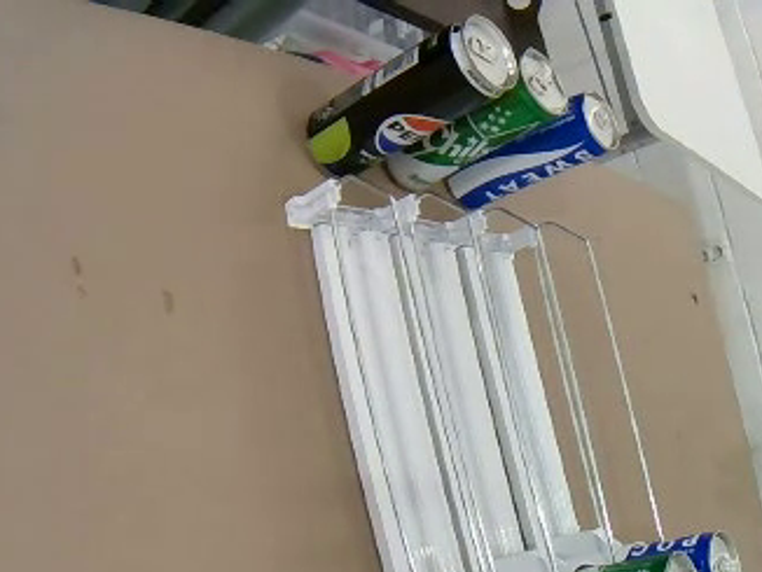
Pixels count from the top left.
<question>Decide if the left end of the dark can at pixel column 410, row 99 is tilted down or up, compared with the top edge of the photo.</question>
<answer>Down.</answer>
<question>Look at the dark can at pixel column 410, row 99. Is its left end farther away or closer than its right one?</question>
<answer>Farther away.</answer>
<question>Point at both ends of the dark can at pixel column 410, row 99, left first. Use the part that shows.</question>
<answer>column 314, row 156 and column 510, row 46</answer>
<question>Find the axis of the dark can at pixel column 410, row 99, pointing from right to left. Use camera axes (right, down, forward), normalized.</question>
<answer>[-0.72, 0.34, 0.60]</answer>
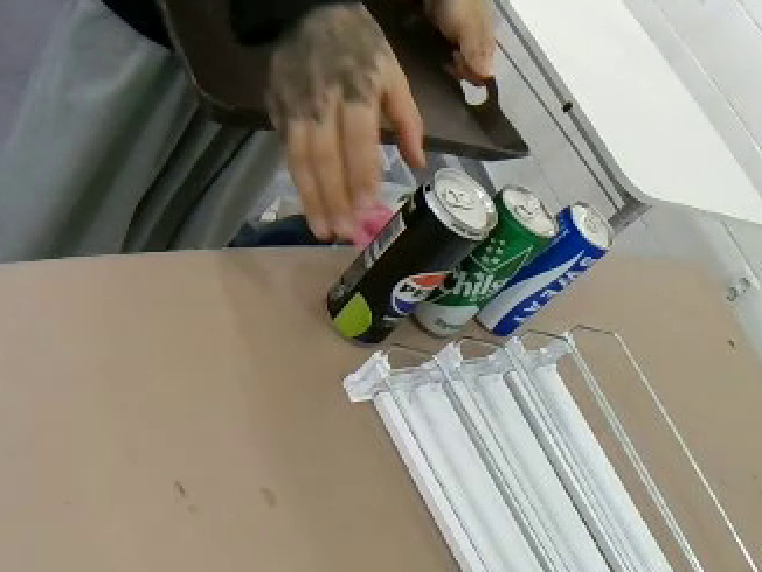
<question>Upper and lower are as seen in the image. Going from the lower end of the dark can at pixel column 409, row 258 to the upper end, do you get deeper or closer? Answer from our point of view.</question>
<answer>Closer.</answer>
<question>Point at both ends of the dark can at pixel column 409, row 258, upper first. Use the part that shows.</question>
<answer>column 481, row 186 and column 339, row 331</answer>
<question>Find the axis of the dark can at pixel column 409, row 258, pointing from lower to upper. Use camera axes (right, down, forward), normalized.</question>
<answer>[0.58, -0.61, -0.54]</answer>
